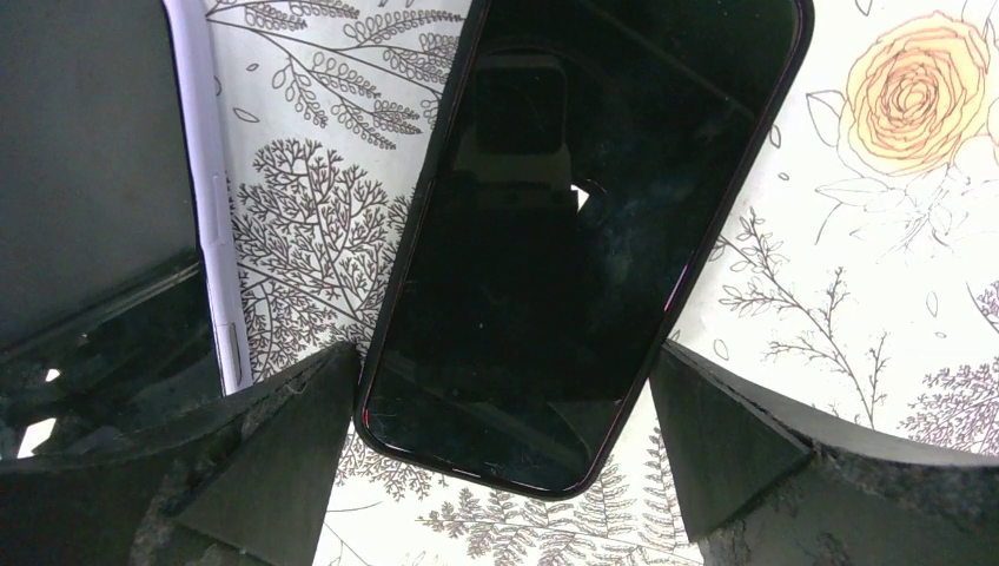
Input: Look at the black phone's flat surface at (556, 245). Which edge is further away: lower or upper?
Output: Lower.
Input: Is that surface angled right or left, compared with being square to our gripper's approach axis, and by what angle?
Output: 2 deg right.
